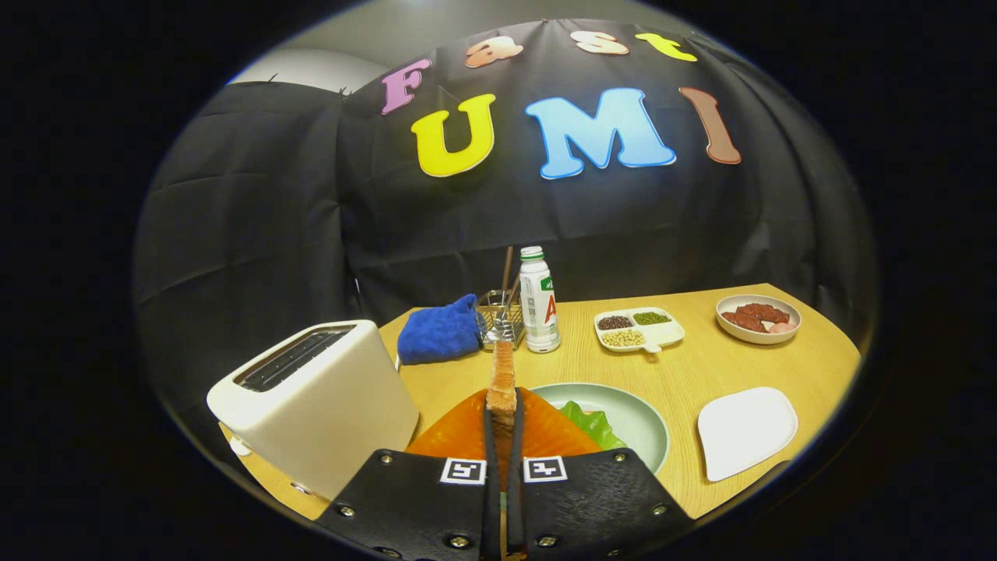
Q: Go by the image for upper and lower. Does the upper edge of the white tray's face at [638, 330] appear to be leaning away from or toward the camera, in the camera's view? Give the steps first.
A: Normal (right, down, forward): x=-0.18, y=-0.96, z=-0.21
Result: Away from the camera.
